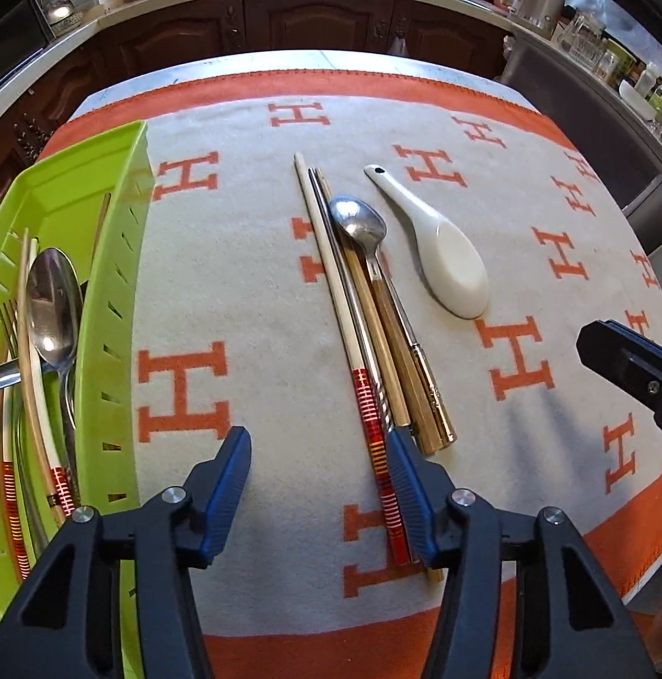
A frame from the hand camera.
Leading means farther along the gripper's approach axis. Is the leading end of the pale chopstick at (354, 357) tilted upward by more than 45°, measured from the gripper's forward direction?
yes
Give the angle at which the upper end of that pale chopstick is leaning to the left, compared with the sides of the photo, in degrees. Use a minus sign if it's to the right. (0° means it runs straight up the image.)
14
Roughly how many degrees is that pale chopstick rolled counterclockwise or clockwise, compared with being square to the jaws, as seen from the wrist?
14° counterclockwise
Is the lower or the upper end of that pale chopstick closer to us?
the lower end
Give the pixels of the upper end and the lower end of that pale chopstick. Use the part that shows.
(297, 153) and (400, 564)
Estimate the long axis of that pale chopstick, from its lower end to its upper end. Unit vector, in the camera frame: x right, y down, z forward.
x=-0.22, y=-0.92, z=0.32
